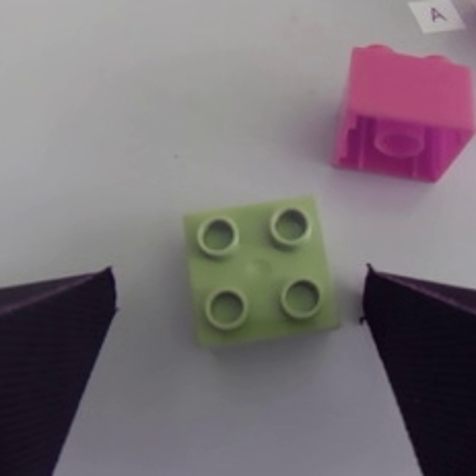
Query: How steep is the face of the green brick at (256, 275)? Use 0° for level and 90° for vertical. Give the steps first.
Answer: Normal (right, down, forward): (-0.04, -0.18, -0.98)
Up: (-0.07, -0.26, -0.96)
Result: 5°
